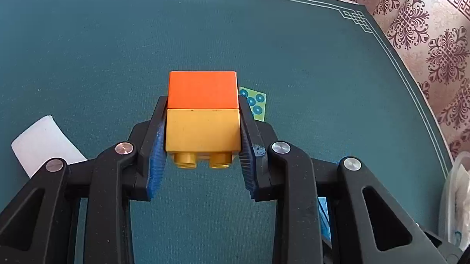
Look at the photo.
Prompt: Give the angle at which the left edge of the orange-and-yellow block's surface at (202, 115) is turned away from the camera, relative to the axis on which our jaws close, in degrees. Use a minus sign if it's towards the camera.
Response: 1

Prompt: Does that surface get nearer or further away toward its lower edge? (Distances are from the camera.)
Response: nearer

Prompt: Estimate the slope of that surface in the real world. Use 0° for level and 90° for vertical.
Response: 15 degrees

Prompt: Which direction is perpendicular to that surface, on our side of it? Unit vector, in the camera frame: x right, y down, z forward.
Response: (0.11, -0.27, -0.96)

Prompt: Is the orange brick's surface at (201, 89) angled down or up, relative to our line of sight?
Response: up

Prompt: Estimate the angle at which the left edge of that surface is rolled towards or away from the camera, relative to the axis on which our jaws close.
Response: 1 degree away

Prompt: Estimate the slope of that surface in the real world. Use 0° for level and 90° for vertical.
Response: 13 degrees

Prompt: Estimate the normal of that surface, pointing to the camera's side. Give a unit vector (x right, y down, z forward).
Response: (0.11, -0.31, -0.95)

